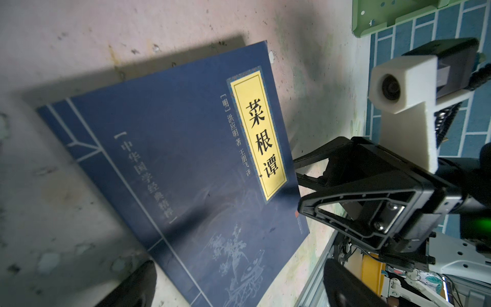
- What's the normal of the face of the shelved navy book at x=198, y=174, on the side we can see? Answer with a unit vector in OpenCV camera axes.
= x=0.66, y=0.04, z=-0.75
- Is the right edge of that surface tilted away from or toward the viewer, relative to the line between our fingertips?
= away
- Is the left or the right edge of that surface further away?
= right
